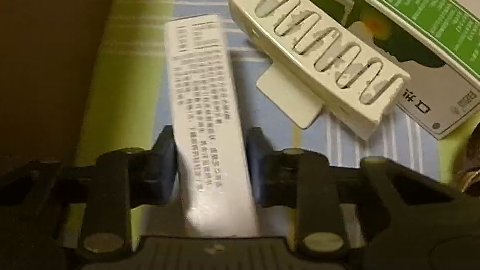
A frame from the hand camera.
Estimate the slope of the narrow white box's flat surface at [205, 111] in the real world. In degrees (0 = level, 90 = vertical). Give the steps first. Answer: Normal (right, down, forward): (-0.03, -0.32, -0.95)
Up: (-0.03, -0.26, -0.97)
Result: 4 degrees
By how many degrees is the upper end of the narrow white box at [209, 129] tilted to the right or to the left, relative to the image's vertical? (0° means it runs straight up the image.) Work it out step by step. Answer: Ends: upper [195, 16]; lower [223, 241]
Result: to the left by 7 degrees
